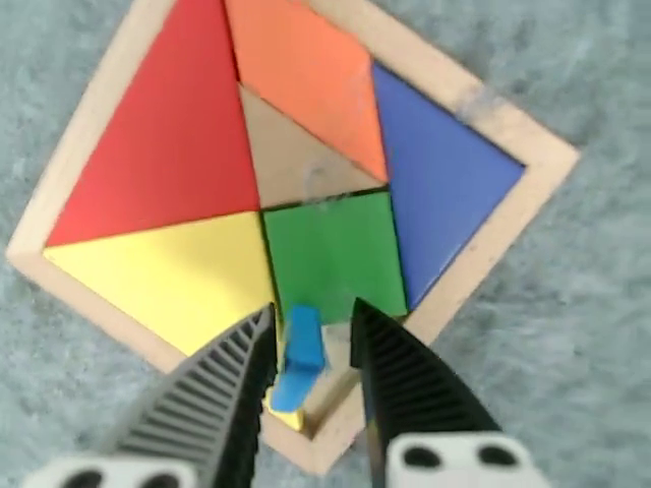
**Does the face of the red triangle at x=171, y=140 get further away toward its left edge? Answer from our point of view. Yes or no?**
yes

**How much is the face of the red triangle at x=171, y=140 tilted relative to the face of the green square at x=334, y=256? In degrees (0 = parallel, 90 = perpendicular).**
4 deg

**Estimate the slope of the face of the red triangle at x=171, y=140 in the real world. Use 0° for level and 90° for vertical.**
3 deg

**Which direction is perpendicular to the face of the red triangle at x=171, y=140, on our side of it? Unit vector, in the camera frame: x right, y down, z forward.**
(-0.14, 0.18, -0.97)

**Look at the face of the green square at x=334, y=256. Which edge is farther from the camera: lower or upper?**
the lower edge

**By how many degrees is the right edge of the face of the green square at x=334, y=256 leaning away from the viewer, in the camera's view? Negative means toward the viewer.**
-3

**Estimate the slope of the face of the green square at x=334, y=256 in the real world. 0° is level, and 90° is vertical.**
1 deg

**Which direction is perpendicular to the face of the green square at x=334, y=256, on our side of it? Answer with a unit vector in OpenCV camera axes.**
(-0.07, 0.20, -0.98)

